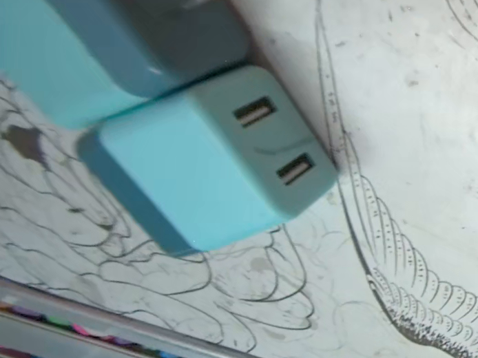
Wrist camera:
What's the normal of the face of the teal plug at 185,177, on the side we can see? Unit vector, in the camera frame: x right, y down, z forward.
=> (-0.61, 0.47, -0.64)
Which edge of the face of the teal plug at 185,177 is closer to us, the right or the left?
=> Right
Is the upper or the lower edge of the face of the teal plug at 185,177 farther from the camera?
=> Lower
